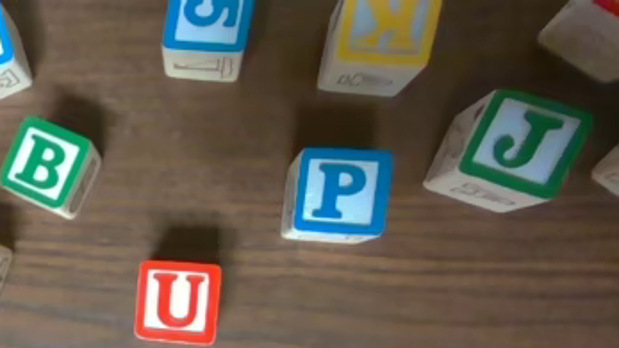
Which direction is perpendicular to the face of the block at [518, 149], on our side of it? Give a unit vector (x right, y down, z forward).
(0.15, -0.19, -0.97)
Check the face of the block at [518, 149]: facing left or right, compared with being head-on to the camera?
right
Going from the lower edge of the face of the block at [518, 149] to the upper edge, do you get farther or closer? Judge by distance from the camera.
farther
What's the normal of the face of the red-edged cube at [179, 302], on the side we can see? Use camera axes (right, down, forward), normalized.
(0.16, -0.20, -0.97)
